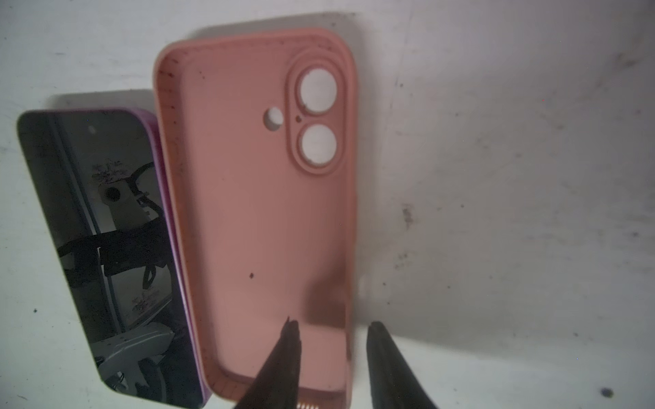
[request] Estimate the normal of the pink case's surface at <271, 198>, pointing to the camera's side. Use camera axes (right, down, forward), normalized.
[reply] x=-0.19, y=0.25, z=-0.95
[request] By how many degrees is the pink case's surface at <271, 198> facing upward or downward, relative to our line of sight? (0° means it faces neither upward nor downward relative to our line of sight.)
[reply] 15 degrees downward
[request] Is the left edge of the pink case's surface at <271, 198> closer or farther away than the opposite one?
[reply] farther away
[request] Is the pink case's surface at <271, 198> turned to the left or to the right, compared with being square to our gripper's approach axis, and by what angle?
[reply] 11 degrees to the left
